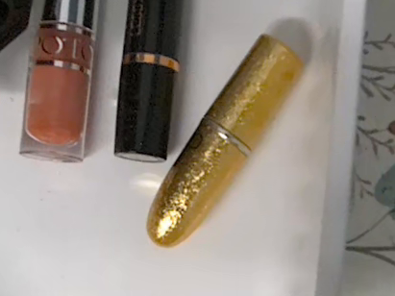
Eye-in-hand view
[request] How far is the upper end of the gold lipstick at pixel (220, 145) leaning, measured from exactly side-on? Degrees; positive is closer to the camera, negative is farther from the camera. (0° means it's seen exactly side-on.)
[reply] -3
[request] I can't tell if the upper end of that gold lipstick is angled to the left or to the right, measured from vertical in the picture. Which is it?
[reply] To the right
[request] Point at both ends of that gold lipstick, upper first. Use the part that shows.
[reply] (285, 45) and (155, 242)
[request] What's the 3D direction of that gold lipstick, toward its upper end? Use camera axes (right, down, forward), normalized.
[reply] [0.58, -0.82, 0.03]
